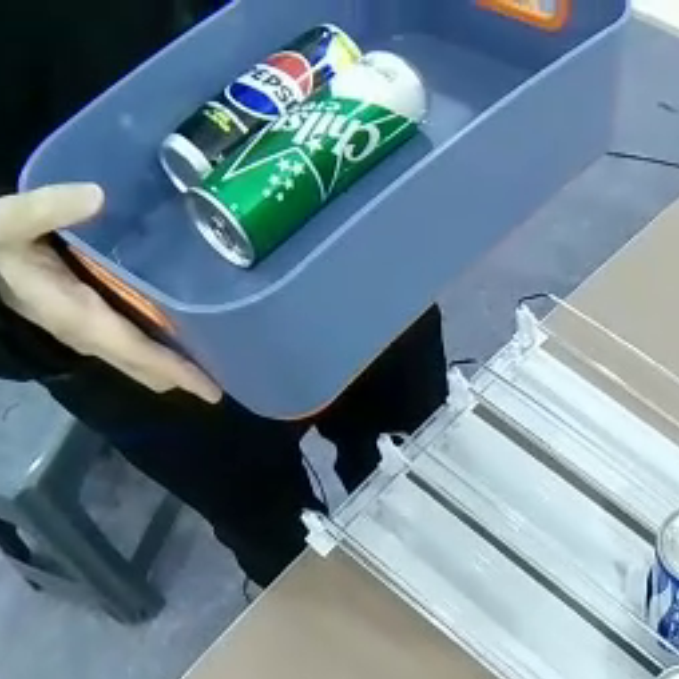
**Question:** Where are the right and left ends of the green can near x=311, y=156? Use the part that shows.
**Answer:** x=420, y=78 and x=207, y=240

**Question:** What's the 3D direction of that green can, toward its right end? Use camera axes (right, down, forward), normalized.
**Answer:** x=0.71, y=-0.65, z=0.28

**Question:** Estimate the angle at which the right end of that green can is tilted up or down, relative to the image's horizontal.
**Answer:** up by 37 degrees

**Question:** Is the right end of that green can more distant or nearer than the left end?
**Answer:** more distant

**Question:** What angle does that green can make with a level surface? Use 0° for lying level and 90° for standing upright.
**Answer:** 1 degree

